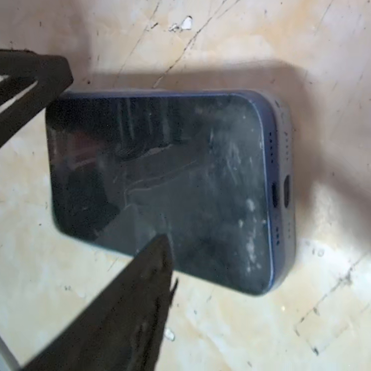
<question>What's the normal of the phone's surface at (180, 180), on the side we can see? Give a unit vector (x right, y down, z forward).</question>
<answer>x=-0.69, y=0.27, z=-0.67</answer>
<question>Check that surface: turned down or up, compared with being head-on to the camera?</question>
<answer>Down.</answer>
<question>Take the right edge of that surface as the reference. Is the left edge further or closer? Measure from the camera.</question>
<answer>Further.</answer>
